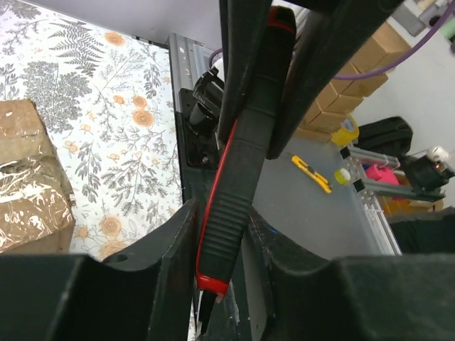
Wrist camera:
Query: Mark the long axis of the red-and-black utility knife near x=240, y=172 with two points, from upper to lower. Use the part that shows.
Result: x=287, y=8 and x=194, y=331
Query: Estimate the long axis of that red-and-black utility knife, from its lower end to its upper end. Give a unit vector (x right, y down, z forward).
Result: x=0.28, y=-0.94, z=0.18
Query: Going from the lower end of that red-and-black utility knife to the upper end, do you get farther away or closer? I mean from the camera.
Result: farther away
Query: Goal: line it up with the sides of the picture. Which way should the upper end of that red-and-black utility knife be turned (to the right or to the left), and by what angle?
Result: turn it left by 16 degrees
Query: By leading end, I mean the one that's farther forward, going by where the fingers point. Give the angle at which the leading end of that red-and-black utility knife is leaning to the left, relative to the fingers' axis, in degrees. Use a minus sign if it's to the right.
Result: -18
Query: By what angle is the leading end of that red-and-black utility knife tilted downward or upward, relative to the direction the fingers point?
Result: up by 30 degrees
